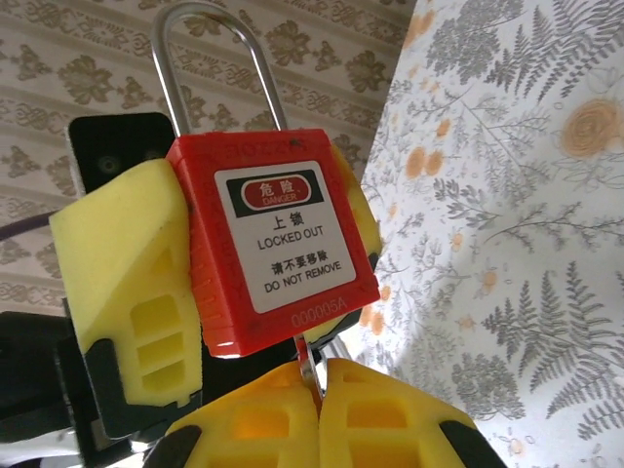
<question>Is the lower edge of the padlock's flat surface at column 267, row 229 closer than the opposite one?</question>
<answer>yep</answer>
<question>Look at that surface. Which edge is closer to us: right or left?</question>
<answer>left</answer>
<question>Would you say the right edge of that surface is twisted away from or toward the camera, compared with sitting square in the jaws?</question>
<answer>away</answer>
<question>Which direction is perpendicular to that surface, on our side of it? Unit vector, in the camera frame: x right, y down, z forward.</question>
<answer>[0.49, -0.30, -0.82]</answer>
